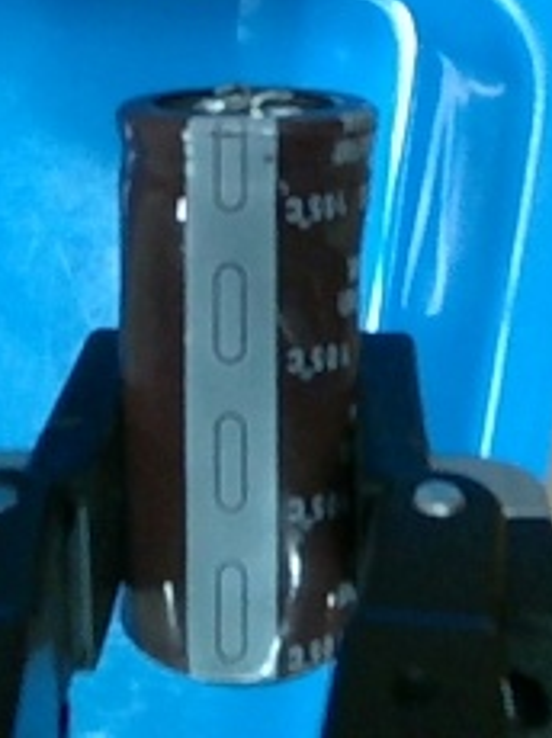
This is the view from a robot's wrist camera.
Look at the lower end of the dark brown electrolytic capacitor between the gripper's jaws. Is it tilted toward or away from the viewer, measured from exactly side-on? away from the viewer
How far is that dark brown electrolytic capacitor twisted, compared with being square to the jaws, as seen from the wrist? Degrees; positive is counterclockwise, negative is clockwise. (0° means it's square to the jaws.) -3
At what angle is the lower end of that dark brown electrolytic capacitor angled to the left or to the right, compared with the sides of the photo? 1 degree to the left
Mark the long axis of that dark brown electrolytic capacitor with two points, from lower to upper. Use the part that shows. (x=227, y=682) and (x=242, y=88)
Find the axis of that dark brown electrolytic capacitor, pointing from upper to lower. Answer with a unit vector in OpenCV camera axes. [-0.02, 0.94, 0.34]
